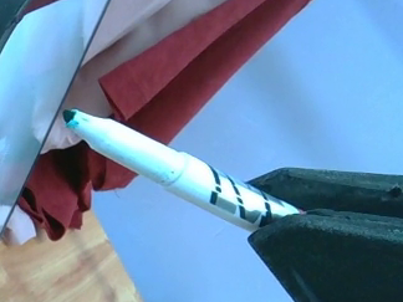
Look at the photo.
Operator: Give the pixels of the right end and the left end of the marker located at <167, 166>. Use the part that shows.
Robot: <289, 226> and <62, 114>
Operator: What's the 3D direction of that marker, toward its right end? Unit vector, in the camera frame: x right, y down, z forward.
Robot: x=0.76, y=0.45, z=0.47
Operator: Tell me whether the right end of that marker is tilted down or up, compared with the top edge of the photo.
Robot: down
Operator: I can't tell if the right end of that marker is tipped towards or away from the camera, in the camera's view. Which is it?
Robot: away
